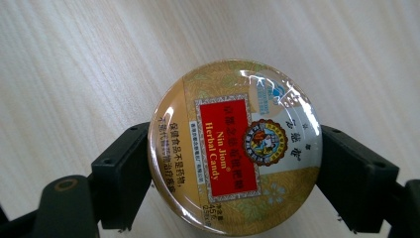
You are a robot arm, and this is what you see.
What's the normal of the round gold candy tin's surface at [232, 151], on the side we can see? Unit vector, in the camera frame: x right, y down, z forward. x=0.02, y=0.00, z=-1.00
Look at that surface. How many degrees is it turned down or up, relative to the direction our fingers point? Up by 18°.
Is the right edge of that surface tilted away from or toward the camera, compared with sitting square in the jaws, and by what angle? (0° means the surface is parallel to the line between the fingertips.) Away by 1°.
